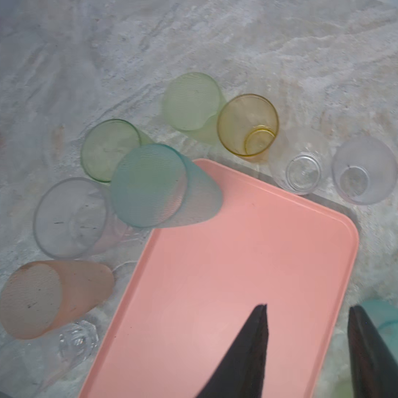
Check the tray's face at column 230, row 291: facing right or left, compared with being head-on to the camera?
Left.

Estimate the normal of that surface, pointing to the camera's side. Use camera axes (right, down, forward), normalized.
x=-0.44, y=-0.13, z=-0.89

